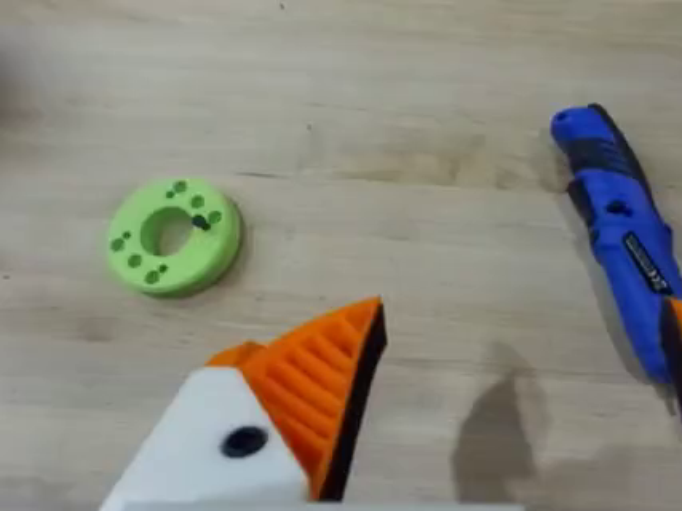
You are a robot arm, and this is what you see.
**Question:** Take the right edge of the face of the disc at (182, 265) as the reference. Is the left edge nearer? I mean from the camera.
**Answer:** no

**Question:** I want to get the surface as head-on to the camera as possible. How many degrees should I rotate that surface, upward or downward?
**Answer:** turn it 23 degrees down

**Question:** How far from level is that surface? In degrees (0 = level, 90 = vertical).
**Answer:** 0 degrees

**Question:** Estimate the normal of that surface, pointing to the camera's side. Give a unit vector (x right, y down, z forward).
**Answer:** (-0.30, -0.35, -0.89)

